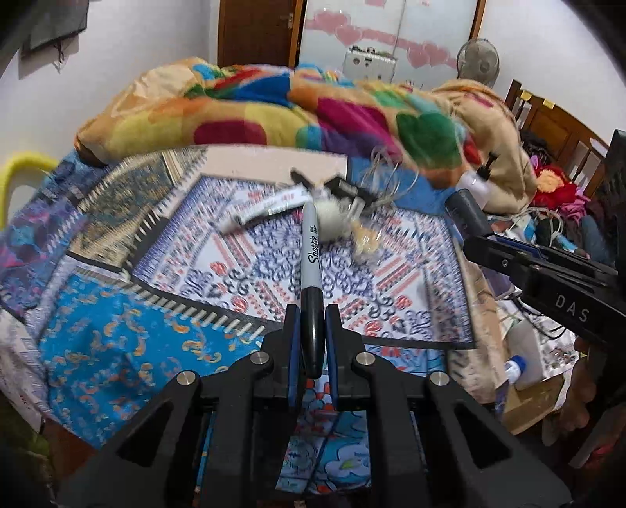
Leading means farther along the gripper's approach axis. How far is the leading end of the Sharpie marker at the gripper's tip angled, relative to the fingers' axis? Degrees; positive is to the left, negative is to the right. 1
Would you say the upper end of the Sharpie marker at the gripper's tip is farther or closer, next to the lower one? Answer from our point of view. Farther.
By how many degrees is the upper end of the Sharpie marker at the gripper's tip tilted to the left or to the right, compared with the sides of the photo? Left by 2°.
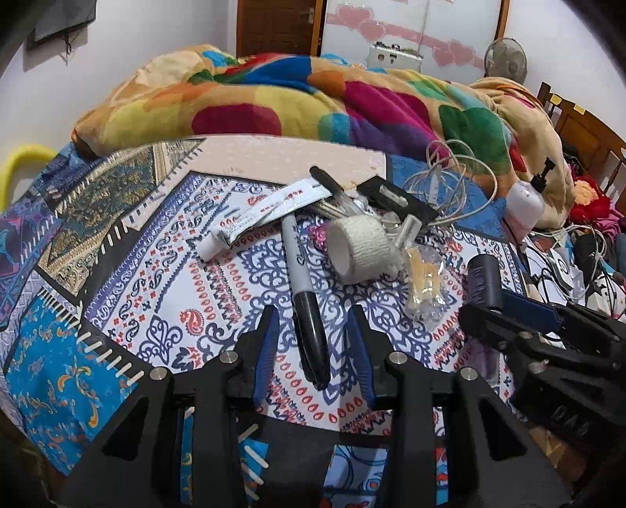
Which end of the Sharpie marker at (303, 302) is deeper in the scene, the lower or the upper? Upper.
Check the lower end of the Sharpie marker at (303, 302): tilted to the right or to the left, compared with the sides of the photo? Right.
